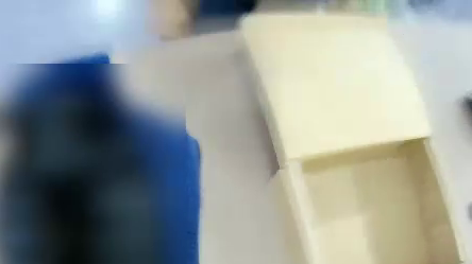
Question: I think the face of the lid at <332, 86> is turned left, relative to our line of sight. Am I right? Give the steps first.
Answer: Normal (right, down, forward): x=0.18, y=-0.38, z=-0.91
Result: No

